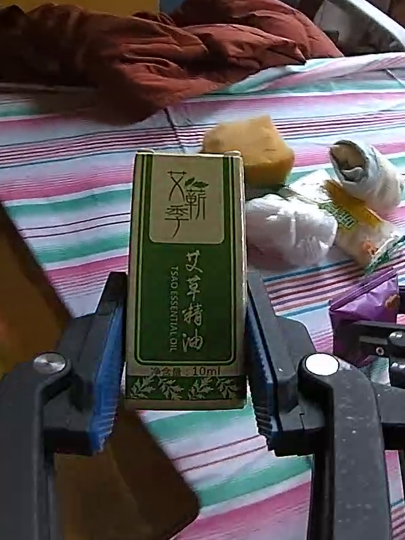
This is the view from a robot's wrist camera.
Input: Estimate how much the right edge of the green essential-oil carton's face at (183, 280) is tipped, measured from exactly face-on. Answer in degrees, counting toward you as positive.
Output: 0
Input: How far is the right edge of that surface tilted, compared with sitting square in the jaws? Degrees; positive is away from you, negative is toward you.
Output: -1
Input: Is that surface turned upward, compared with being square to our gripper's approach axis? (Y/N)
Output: Y
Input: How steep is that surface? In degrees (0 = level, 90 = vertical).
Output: 24 deg
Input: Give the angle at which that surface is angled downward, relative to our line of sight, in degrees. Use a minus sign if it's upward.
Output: -9
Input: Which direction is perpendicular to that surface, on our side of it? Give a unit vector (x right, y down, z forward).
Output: (0.04, -0.19, -0.98)
